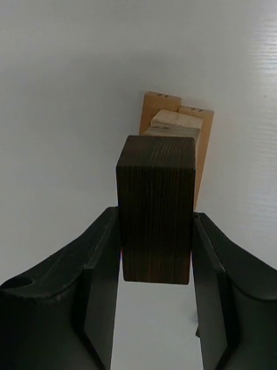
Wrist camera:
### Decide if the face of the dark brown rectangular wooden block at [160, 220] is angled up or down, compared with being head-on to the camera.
Down

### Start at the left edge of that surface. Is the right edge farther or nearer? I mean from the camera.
Nearer

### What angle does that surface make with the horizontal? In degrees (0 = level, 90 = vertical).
8°

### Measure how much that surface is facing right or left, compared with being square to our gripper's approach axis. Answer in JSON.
{"direction": "left", "degrees": 8}

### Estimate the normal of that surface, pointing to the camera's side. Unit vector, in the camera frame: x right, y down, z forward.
[-0.17, 0.50, -0.85]

